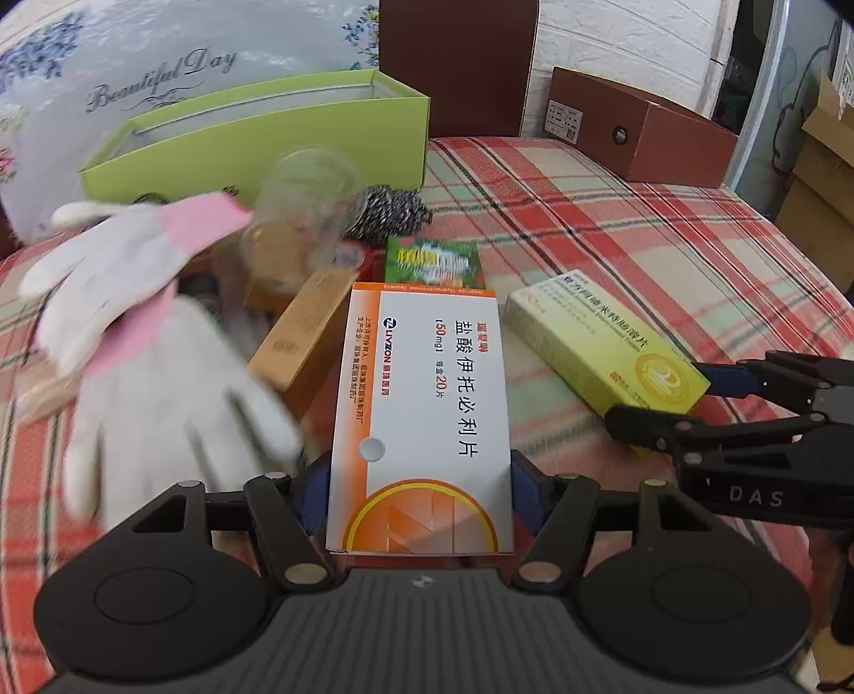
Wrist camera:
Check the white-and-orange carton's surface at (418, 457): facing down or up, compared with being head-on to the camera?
up
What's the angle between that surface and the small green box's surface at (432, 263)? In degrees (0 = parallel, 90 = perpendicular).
13°
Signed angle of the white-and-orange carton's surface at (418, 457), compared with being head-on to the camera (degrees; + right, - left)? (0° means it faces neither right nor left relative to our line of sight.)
1
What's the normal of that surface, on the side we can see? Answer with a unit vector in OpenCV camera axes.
x=0.04, y=-0.49, z=-0.87
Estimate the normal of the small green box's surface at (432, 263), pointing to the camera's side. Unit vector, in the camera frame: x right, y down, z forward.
x=0.12, y=-0.66, z=-0.74
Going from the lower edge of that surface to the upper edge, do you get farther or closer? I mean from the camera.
farther
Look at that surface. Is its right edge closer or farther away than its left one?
farther away
